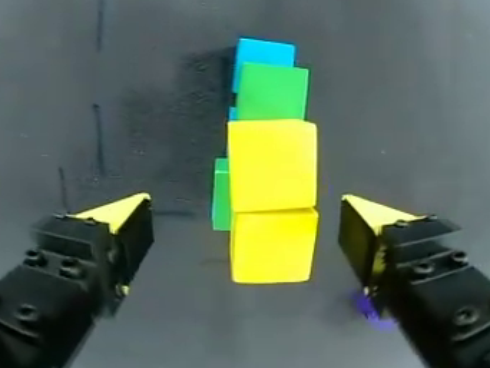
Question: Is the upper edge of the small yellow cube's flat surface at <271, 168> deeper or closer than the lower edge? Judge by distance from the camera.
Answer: Closer

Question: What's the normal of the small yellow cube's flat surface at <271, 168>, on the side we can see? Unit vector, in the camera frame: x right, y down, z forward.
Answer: x=0.05, y=0.27, z=-0.96

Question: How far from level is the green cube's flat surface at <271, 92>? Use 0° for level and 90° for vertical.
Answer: 2°

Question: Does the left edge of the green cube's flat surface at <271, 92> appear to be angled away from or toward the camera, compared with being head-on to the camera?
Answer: Toward

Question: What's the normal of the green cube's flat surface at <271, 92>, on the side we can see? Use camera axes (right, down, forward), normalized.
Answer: x=0.09, y=0.32, z=-0.94

